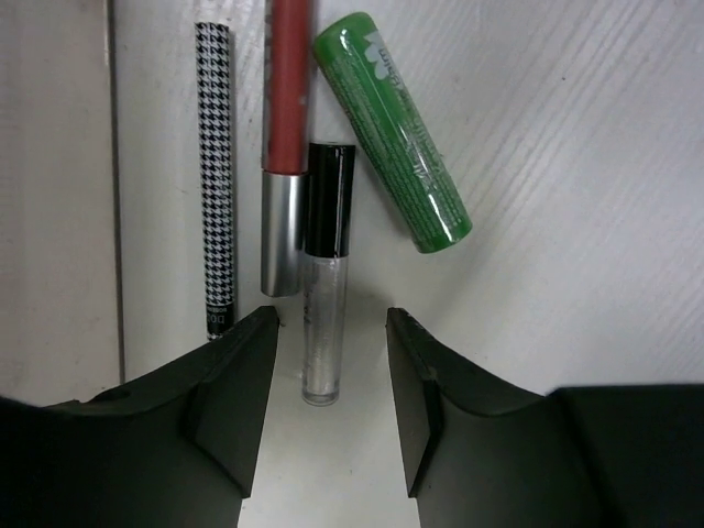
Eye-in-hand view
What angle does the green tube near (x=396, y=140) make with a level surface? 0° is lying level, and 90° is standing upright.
1 degree.

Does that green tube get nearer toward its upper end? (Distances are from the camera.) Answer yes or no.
Yes.

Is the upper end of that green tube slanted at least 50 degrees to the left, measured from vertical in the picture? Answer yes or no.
No.

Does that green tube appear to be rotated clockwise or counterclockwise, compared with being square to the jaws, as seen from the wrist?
Counterclockwise.

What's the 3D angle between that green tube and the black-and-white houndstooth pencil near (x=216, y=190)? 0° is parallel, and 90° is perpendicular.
34 degrees.

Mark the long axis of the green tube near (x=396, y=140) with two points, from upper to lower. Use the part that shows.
(x=335, y=23) and (x=451, y=245)

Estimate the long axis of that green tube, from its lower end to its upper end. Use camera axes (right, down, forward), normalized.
[-0.50, -0.81, -0.32]

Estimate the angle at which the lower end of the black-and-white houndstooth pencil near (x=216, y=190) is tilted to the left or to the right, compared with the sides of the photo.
To the right by 2 degrees.

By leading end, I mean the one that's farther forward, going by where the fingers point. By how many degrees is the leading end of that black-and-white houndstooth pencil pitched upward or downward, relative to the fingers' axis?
Upward by 57 degrees.

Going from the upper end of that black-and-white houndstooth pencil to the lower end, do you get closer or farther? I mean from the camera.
Farther.

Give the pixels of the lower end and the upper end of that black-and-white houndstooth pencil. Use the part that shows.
(x=222, y=338) and (x=211, y=23)

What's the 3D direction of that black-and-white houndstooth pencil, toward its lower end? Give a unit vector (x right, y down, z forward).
[-0.06, 0.95, 0.30]

